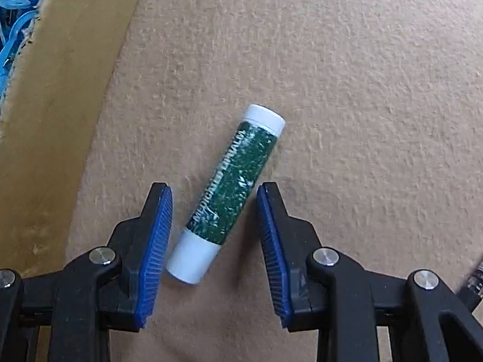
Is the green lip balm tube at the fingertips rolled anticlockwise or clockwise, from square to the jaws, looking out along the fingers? clockwise
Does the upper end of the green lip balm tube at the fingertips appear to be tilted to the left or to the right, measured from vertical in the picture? right
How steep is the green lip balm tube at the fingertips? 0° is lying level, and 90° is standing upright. 0 degrees
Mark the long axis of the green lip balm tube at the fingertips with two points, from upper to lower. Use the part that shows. (268, 109) and (180, 280)
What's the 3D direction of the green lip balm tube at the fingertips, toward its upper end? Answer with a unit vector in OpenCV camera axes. (0.44, -0.90, 0.01)
